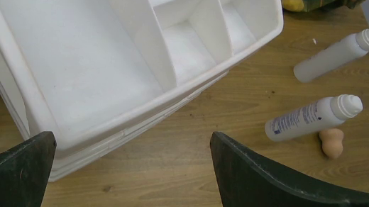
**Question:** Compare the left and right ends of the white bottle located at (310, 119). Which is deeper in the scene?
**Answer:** left

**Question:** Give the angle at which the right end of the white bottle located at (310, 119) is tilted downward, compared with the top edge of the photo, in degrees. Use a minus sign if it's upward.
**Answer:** -19

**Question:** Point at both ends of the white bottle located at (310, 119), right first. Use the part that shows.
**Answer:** (361, 102) and (266, 134)

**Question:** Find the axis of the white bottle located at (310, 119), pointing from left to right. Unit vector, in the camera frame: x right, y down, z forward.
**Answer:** [0.47, -0.34, -0.81]

